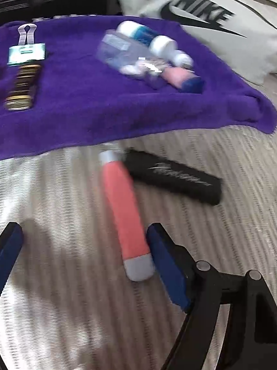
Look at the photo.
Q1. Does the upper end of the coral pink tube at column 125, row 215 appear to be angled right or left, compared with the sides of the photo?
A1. left

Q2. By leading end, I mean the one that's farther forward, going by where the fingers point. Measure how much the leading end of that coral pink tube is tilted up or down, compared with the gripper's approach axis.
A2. 43° up

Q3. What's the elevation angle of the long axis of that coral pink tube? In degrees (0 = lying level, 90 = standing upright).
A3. 2°

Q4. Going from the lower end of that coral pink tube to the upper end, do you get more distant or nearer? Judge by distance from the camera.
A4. more distant

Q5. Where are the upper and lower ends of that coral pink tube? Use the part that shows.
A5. column 107, row 150 and column 141, row 281

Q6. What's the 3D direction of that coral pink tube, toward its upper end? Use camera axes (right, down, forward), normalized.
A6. (-0.29, -0.87, 0.41)

